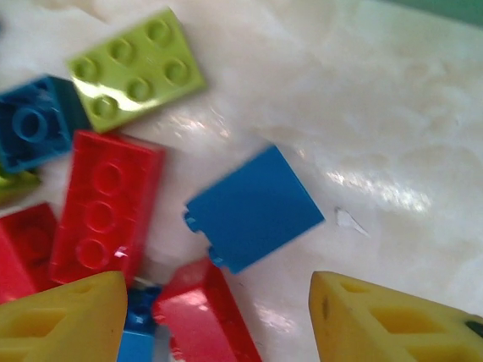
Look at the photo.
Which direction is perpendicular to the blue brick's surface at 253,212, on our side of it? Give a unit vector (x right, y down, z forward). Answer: (-0.05, 0.15, -0.99)
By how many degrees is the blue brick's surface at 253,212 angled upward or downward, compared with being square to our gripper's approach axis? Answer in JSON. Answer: {"direction": "up", "degrees": 20}
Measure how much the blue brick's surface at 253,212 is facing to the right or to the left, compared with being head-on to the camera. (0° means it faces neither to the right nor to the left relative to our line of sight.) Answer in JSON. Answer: {"direction": "left", "degrees": 1}
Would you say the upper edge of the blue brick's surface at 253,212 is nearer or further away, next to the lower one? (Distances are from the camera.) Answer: nearer
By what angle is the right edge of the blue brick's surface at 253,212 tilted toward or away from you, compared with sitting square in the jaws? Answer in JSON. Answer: {"direction": "toward", "degrees": 8}
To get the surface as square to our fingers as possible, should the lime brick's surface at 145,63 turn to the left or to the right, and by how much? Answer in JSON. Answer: {"turn": "right", "degrees": 9}
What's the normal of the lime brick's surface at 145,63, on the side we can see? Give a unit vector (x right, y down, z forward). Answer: (-0.06, 0.15, -0.99)
